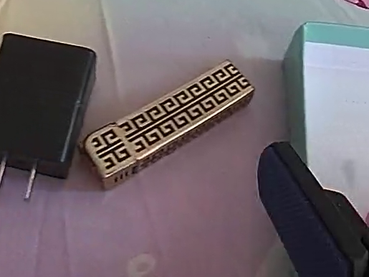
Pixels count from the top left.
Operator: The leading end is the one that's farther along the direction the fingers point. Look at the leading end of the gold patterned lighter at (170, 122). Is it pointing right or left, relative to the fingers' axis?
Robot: Right
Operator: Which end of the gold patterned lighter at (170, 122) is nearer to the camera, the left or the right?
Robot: Left
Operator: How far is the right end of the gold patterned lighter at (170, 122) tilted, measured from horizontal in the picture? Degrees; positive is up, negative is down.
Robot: 31
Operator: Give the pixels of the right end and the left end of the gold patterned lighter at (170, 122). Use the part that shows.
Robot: (246, 75) and (92, 166)
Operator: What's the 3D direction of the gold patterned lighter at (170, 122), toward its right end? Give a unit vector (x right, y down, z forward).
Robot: x=0.79, y=-0.49, z=0.38
